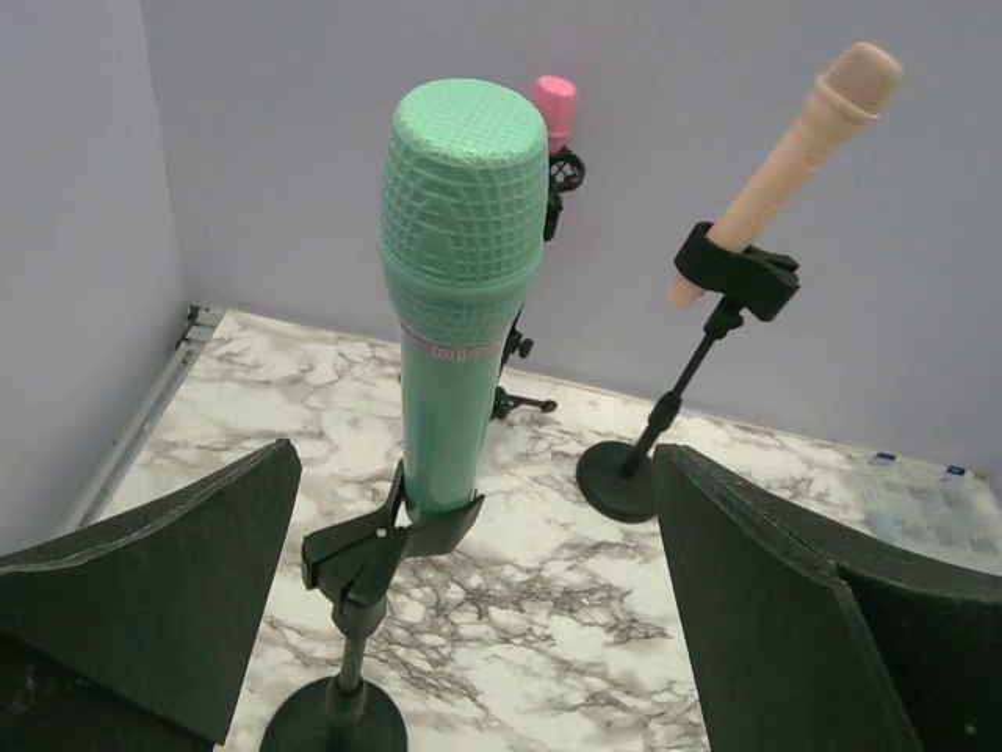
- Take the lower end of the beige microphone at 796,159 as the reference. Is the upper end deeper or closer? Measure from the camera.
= Closer
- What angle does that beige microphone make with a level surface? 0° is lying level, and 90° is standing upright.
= 79°
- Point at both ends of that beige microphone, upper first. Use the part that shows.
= 888,54 and 719,246
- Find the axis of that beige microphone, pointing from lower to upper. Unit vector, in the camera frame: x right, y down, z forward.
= x=0.39, y=-0.57, z=-0.72
